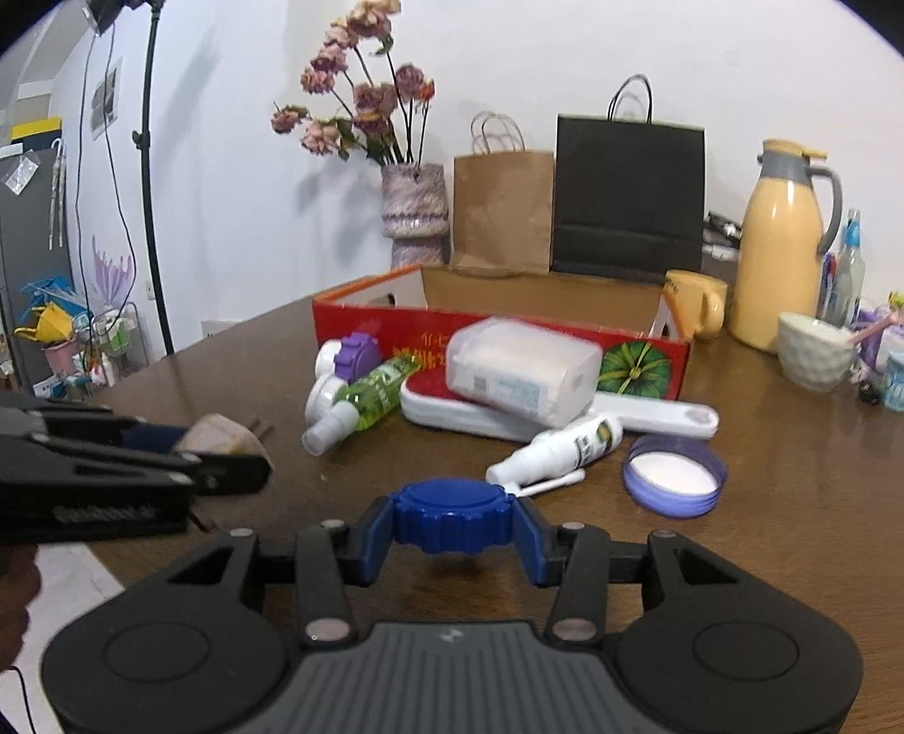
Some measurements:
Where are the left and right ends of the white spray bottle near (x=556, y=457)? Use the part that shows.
(x=490, y=490) and (x=621, y=422)
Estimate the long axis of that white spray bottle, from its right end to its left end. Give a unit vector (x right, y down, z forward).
x=-0.88, y=0.31, z=-0.36
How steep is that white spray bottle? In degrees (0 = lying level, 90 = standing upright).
8°
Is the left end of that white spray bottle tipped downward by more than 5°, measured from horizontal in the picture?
Yes
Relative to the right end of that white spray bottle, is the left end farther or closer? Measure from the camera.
Closer
